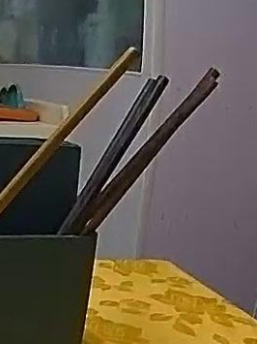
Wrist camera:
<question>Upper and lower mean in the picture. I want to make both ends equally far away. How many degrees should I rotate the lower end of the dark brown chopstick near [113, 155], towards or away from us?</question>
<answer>turn it away from us by 23 deg</answer>
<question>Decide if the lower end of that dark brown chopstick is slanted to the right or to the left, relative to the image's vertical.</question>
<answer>to the left</answer>
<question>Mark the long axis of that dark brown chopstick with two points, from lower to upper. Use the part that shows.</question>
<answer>[63, 236] and [162, 74]</answer>
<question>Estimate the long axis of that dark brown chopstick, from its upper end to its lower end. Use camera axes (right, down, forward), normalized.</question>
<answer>(-0.49, 0.79, -0.37)</answer>
